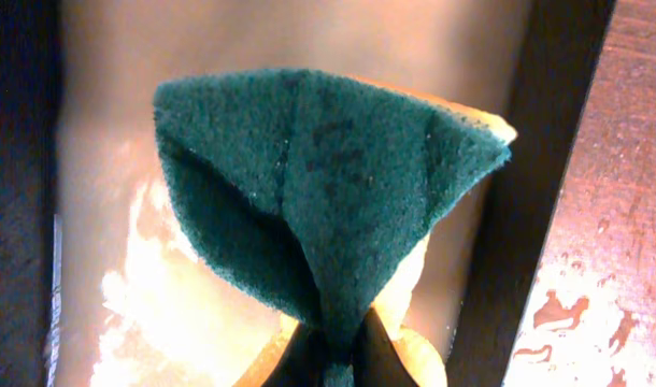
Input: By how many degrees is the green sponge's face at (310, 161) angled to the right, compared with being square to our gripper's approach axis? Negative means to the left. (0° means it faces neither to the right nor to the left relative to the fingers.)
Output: -5
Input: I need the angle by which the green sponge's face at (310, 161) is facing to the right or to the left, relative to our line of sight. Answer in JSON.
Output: {"direction": "left", "degrees": 10}
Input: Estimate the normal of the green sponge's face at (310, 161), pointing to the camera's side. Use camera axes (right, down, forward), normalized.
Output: (-0.12, -0.02, -0.99)
